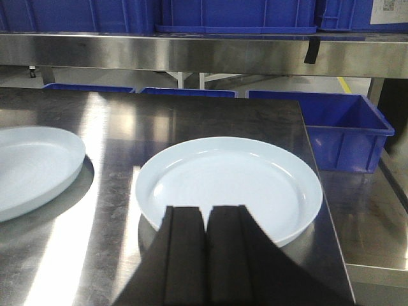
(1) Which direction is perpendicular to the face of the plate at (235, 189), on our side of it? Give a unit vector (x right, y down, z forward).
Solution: [-0.01, -0.85, -0.52]
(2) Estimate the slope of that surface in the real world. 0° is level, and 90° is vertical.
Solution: 1°
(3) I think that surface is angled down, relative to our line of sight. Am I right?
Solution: No
